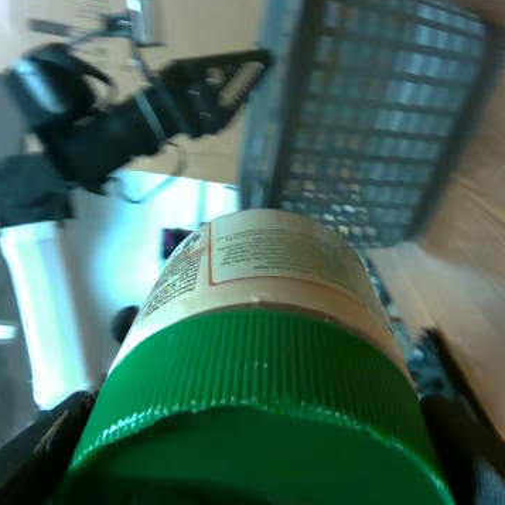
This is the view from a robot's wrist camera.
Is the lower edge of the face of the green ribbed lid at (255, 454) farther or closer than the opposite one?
Farther
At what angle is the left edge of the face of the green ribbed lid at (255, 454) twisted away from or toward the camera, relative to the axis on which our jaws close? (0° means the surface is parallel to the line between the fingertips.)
1° toward
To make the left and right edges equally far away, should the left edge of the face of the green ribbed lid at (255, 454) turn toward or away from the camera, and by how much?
0°
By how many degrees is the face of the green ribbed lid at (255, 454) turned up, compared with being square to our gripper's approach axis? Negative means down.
-3
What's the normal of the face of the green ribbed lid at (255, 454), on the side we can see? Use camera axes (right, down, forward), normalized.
x=-0.01, y=0.46, z=-0.89
